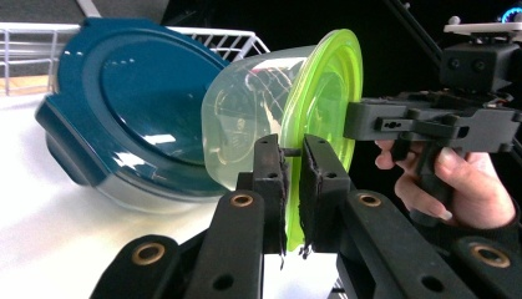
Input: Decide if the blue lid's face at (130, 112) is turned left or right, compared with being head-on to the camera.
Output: right
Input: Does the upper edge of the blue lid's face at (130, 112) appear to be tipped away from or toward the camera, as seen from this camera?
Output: away
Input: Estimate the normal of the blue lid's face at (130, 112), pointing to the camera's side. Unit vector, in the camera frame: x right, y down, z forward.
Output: [0.63, -0.51, -0.59]
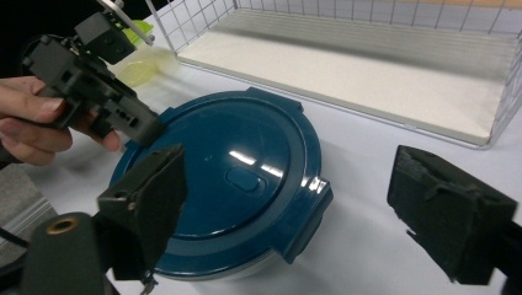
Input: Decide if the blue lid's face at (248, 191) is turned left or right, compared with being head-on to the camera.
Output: left
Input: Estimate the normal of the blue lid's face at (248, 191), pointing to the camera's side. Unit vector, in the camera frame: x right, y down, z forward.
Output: [-0.22, -0.62, -0.76]
